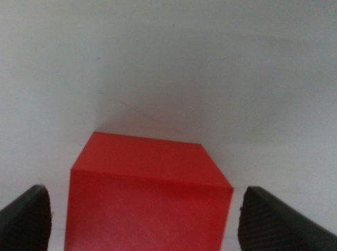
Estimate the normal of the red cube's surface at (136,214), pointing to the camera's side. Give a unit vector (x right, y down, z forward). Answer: (0.13, 0.20, -0.97)
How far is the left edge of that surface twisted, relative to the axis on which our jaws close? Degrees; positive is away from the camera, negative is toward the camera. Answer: 0
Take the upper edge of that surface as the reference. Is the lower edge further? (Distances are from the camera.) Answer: Yes
